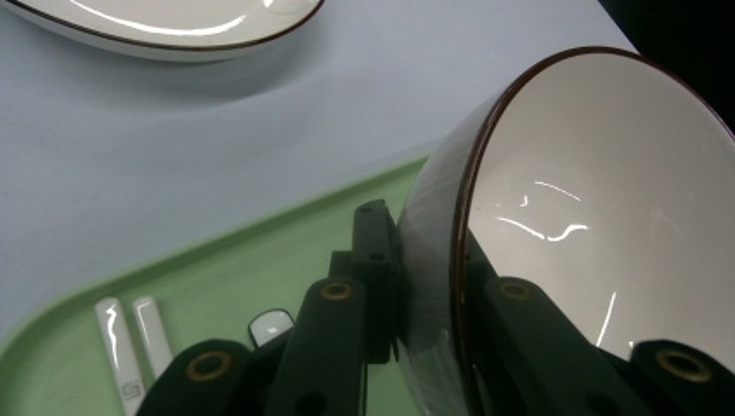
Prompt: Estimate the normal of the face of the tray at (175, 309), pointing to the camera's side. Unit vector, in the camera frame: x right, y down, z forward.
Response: [0.44, -0.36, -0.82]

